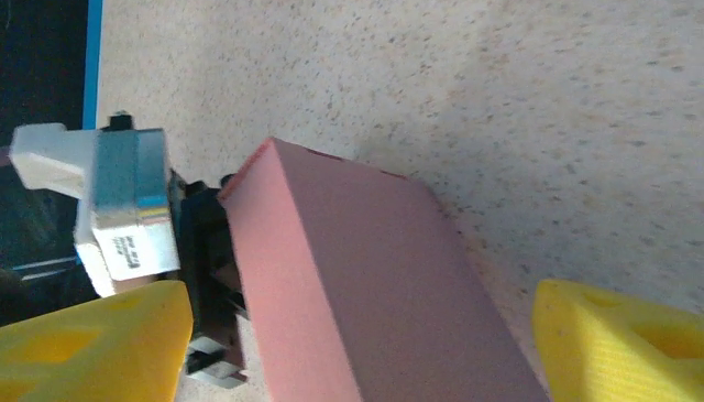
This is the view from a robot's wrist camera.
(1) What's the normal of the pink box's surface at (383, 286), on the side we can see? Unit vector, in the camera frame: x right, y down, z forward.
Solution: x=0.63, y=-0.60, z=-0.50
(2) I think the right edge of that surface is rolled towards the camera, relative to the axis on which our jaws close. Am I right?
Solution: no
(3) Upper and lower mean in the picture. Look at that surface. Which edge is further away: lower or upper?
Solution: upper
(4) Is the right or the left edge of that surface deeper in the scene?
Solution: right
